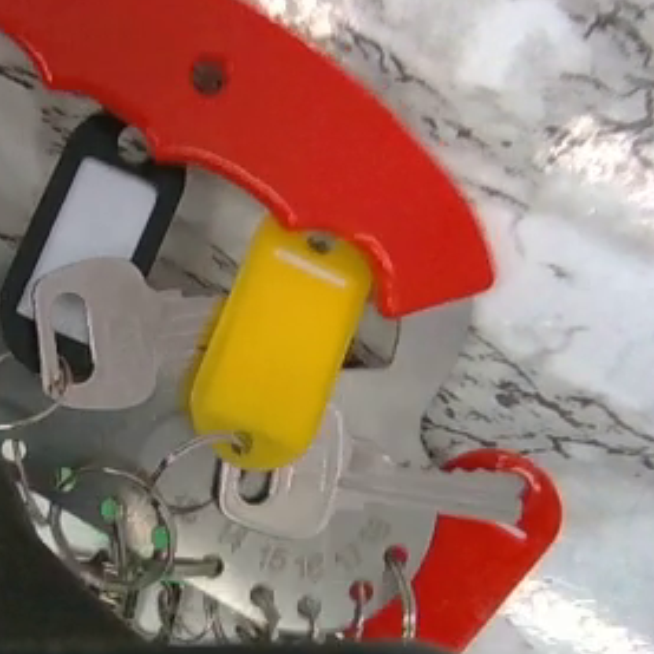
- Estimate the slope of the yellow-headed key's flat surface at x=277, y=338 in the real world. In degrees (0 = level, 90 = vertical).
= 27°.
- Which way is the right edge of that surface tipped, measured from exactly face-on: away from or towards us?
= Away.
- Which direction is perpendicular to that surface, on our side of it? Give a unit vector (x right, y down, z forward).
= [0.31, -0.10, -0.95]
